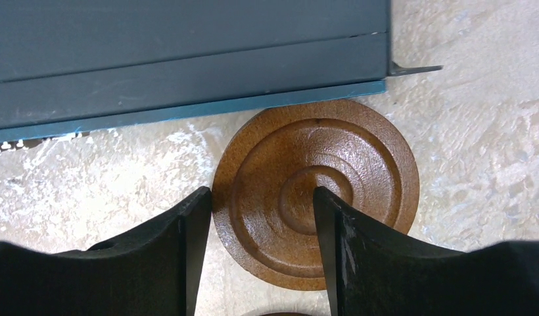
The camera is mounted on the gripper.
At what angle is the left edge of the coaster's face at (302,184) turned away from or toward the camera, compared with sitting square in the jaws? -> 0°
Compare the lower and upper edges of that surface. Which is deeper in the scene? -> the lower edge
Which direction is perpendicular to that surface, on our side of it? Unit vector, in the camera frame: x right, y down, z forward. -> (0.02, 0.25, -0.97)
